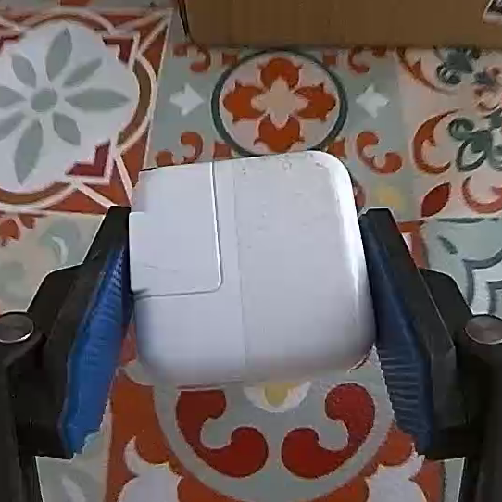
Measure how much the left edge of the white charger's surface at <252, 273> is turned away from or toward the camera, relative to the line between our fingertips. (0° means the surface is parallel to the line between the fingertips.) Away by 4°
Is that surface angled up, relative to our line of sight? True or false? True
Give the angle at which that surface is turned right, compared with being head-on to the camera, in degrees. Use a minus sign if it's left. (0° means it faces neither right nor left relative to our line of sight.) -3
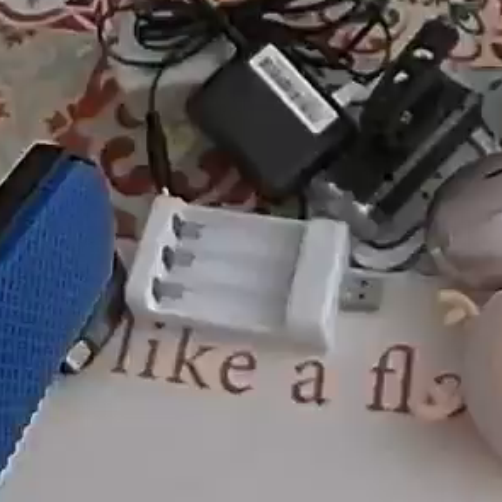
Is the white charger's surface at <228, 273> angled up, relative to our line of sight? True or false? True
